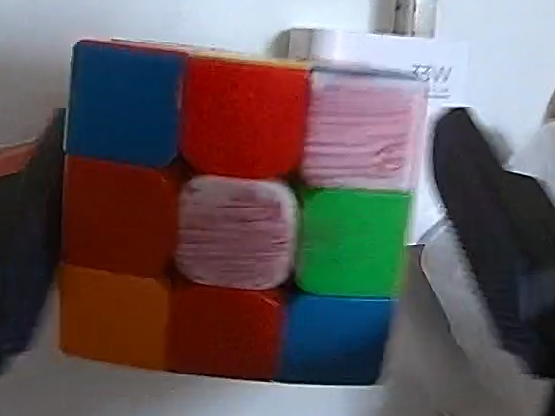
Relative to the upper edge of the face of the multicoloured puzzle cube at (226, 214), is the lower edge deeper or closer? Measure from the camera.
Deeper.

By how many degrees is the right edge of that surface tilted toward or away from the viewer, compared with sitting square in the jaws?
2° toward.

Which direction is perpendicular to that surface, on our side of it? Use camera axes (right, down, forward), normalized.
x=0.01, y=0.29, z=-0.96

